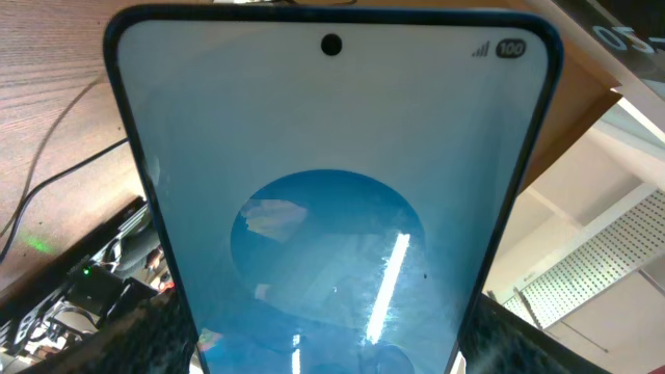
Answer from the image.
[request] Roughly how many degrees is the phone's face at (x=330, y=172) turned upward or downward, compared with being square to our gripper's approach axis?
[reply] 2° downward.
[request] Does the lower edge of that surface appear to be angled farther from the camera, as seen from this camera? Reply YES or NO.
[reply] YES
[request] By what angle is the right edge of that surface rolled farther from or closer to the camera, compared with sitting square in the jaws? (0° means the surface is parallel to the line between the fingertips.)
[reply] 1° closer to the camera.
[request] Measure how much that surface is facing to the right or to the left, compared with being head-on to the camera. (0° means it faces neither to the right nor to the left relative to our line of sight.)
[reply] 1° to the left.
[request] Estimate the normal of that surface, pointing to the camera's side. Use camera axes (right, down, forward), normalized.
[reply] [-0.02, 0.47, -0.88]
